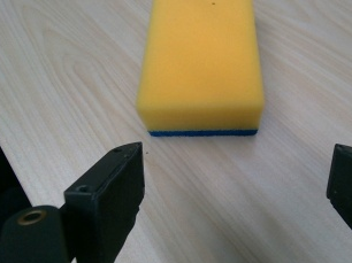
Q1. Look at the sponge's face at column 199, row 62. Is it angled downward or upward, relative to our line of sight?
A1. upward

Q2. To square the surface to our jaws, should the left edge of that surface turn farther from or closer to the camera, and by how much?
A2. turn it 2 degrees closer to the camera

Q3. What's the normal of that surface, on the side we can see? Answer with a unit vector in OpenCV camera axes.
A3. (-0.15, -0.44, -0.89)

